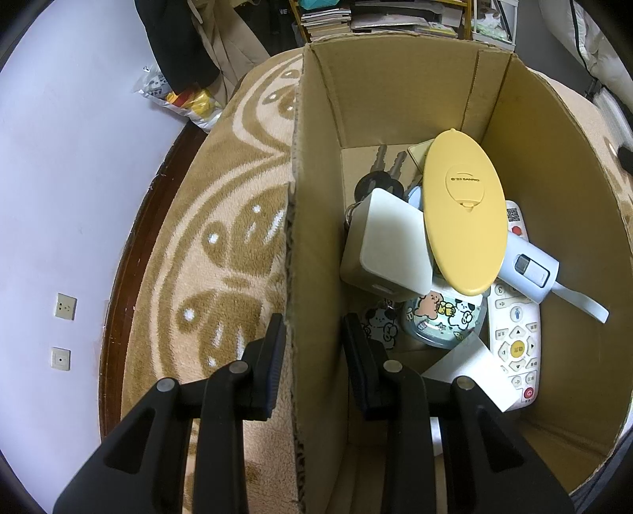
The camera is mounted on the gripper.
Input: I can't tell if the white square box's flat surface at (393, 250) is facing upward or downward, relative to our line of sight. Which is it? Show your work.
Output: Normal (right, down, forward): x=0.29, y=-0.25, z=-0.92
Result: upward
